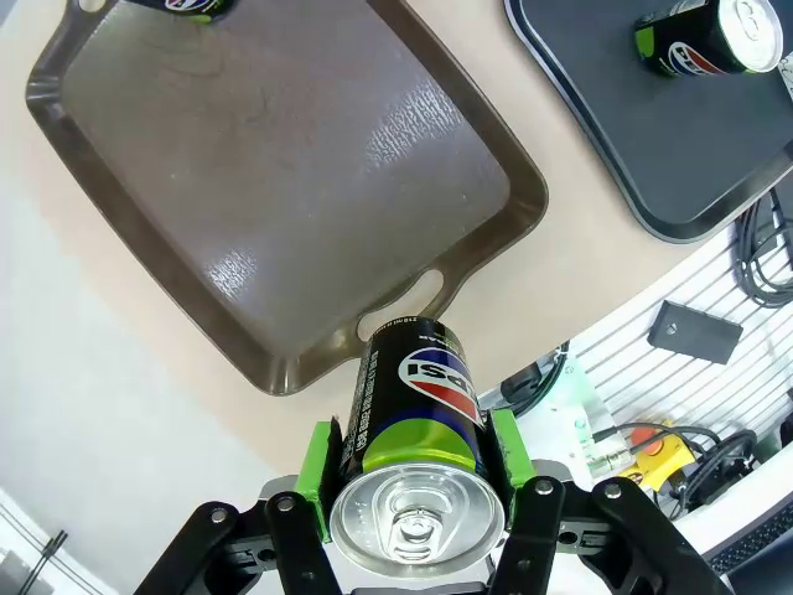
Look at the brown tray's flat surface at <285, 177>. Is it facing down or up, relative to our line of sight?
down

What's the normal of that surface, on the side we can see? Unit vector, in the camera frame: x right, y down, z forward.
(-0.07, 0.40, -0.91)

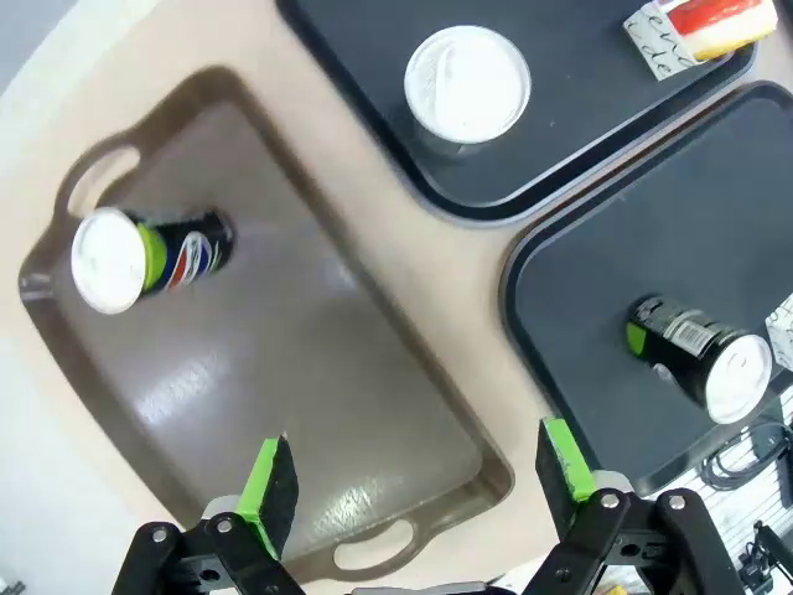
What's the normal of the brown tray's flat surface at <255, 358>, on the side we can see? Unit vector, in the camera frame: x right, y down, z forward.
(-0.05, 0.22, -0.97)

